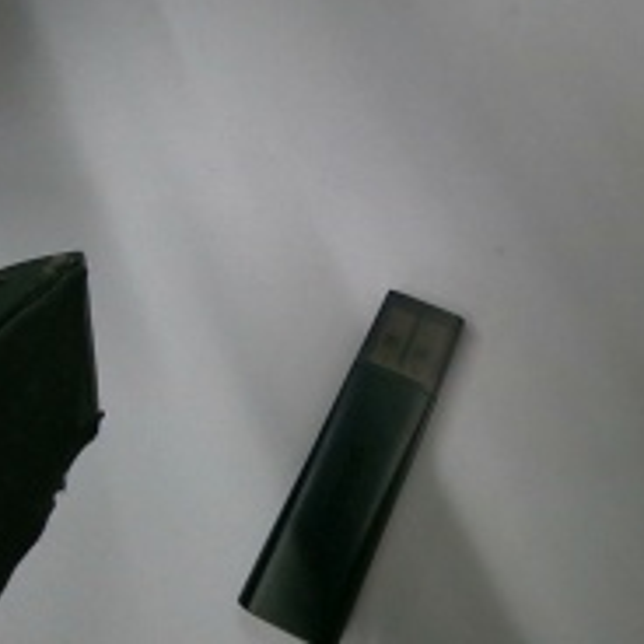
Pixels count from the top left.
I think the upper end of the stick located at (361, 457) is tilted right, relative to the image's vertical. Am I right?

yes

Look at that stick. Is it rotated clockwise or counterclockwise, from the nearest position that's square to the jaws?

clockwise

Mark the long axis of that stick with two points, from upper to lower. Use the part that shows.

(431, 303) and (284, 630)

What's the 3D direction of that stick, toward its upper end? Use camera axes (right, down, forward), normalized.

x=0.44, y=-0.87, z=0.21

